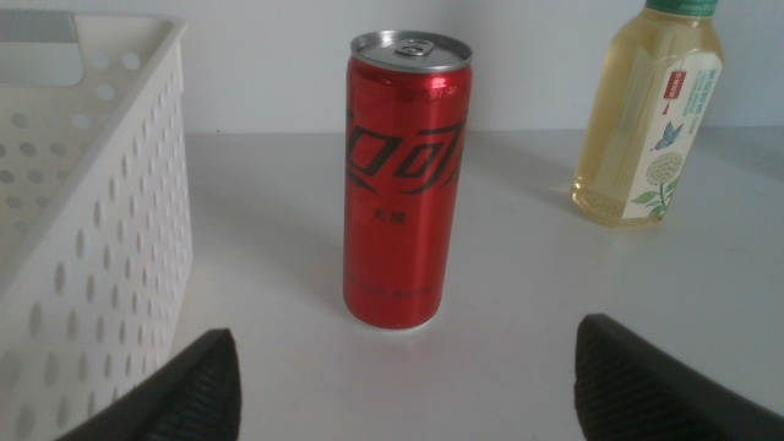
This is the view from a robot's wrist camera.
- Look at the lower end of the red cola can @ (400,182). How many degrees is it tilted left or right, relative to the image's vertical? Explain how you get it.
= Ends: lower (391,328); upper (409,31)
Result: 3 degrees left.
